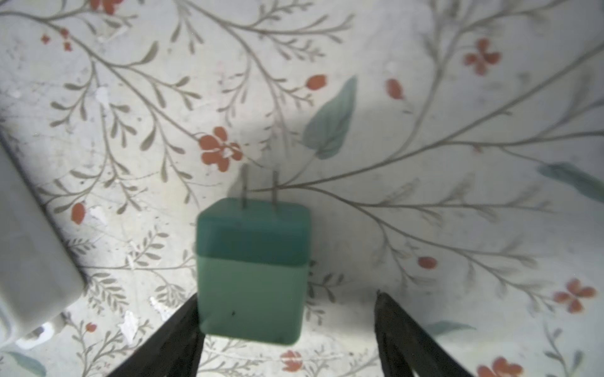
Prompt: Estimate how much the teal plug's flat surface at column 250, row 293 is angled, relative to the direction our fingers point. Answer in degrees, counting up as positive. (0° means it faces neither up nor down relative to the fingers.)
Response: 16

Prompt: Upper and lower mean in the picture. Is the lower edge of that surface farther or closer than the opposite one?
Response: farther

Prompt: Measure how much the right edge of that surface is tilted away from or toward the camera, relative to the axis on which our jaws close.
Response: 4° toward

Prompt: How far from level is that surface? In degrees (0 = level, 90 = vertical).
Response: 2°

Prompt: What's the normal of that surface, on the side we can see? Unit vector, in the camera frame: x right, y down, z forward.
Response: [-0.01, 0.21, -0.98]

